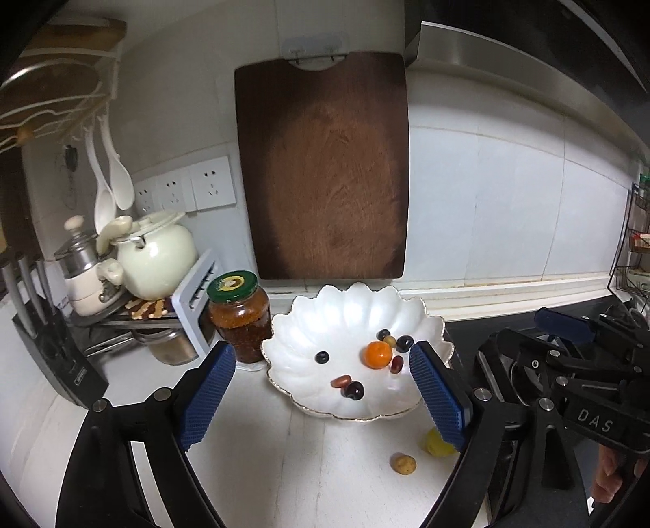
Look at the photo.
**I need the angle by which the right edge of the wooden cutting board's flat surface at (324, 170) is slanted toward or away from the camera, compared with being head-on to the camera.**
4° toward.

